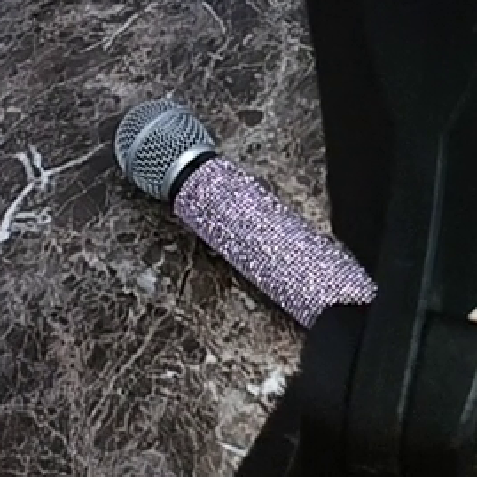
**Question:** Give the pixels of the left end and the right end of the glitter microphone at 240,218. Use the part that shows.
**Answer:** 127,112 and 358,317

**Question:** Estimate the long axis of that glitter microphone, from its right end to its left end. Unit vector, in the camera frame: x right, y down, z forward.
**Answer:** [-0.71, -0.63, 0.31]

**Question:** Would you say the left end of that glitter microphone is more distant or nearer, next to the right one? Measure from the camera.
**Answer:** More distant

